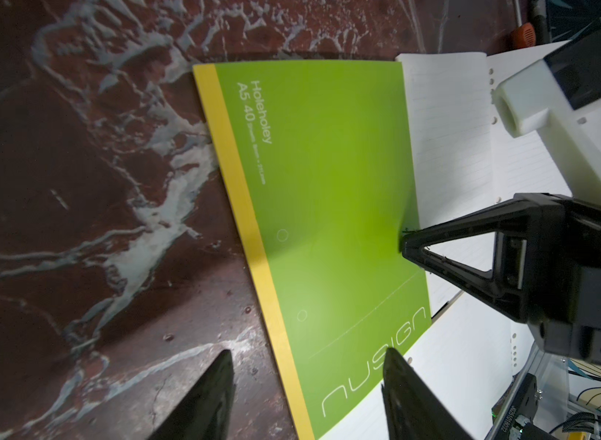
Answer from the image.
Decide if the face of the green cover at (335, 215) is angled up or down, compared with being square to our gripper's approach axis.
Up.
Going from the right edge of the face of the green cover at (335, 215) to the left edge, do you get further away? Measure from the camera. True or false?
False.
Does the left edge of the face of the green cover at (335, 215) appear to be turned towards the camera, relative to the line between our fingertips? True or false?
True.
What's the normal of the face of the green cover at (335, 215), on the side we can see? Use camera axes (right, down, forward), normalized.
[0.52, 0.07, -0.85]
